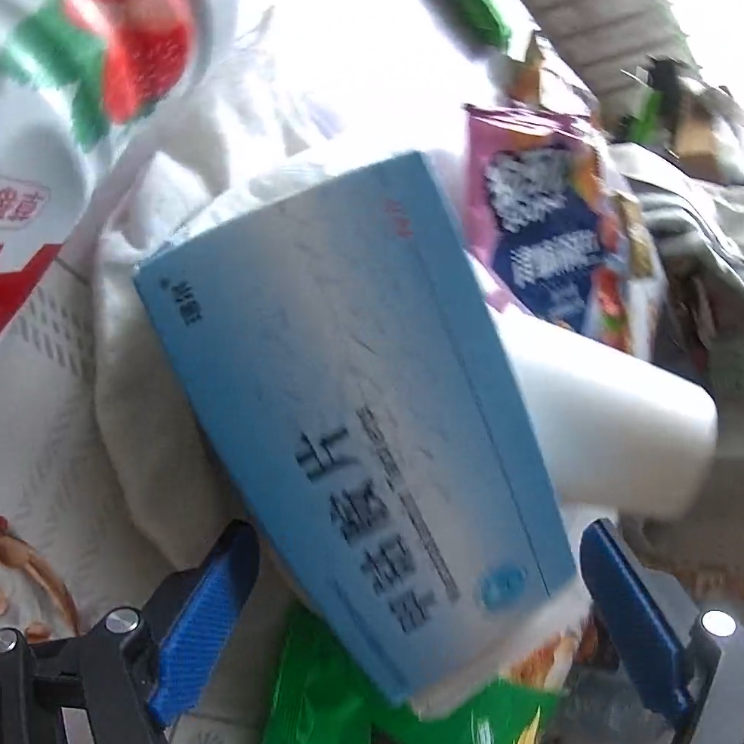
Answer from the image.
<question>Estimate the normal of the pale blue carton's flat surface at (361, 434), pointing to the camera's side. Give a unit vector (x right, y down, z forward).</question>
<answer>x=0.29, y=0.02, z=-0.96</answer>
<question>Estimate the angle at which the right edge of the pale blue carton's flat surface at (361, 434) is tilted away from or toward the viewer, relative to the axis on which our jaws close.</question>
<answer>Away from the viewer by 21 degrees</answer>
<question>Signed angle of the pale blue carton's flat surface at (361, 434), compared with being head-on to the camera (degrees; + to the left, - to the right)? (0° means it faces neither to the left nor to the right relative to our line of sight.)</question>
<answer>-16</answer>
